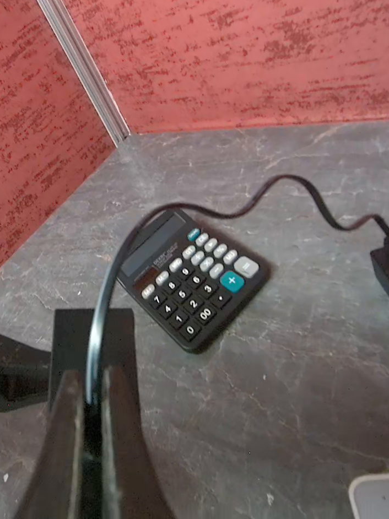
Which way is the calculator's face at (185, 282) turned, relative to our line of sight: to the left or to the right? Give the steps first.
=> Normal (right, down, forward): (-0.26, -0.62, -0.74)
Result: Left.
